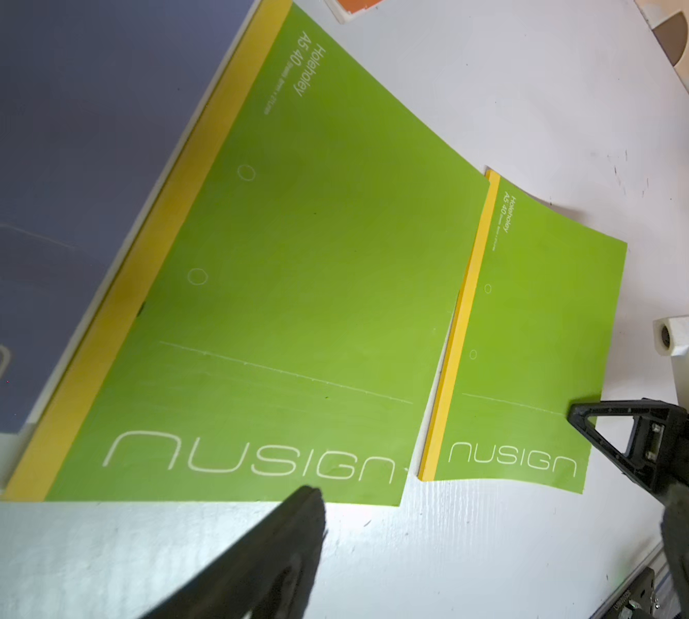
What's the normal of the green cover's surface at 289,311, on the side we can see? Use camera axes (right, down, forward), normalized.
[0.37, 0.03, -0.93]
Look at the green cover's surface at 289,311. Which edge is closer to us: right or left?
The left edge
